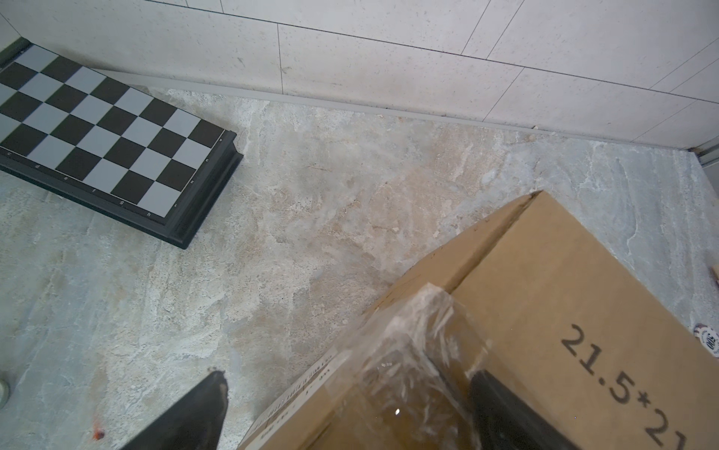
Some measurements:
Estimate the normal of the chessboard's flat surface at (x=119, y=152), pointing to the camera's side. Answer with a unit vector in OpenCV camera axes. x=0.20, y=-0.38, z=-0.90
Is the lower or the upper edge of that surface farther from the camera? Upper.
